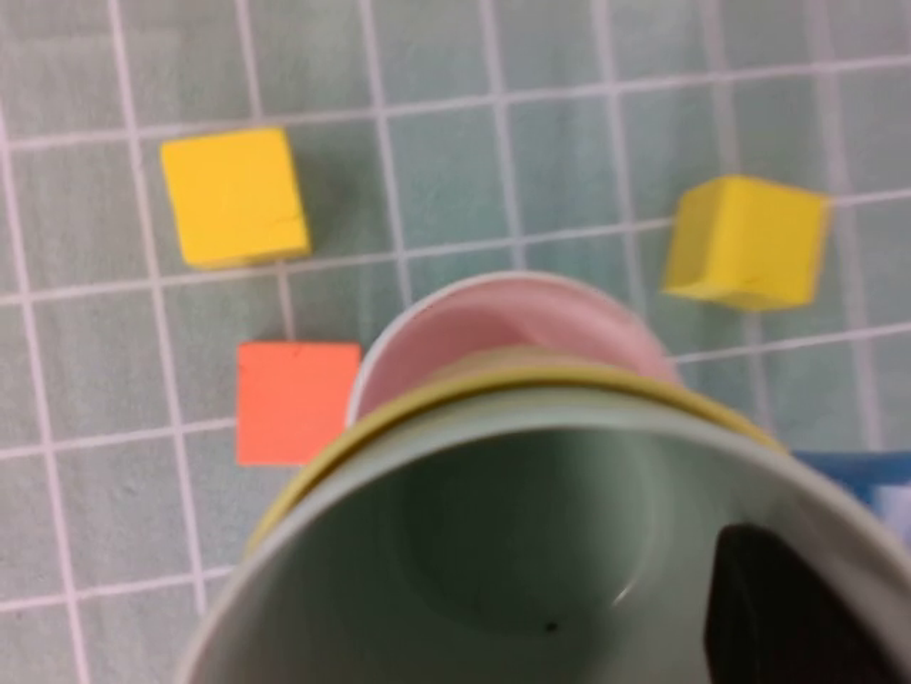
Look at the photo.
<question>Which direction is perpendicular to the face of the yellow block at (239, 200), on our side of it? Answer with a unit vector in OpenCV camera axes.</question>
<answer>(0.11, 0.10, -0.99)</answer>
